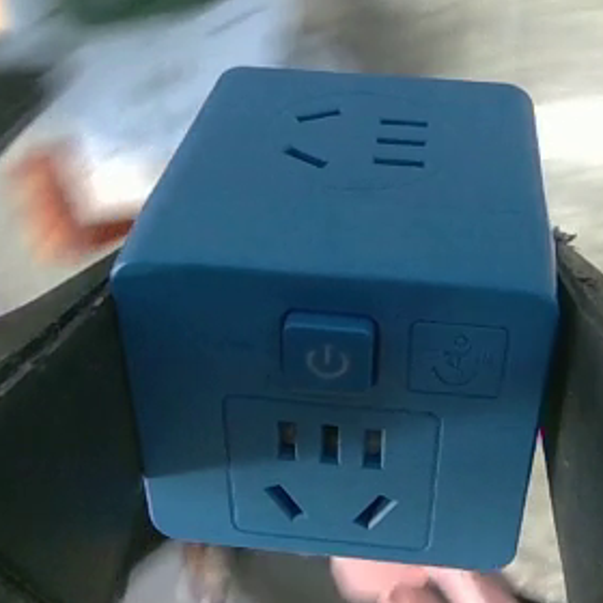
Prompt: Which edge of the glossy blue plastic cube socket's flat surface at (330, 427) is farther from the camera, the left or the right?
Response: left

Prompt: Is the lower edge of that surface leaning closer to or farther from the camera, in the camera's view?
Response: farther

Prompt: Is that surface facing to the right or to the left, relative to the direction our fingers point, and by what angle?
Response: left by 7°

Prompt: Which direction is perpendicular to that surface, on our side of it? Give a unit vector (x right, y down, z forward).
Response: [-0.20, 0.58, -0.79]

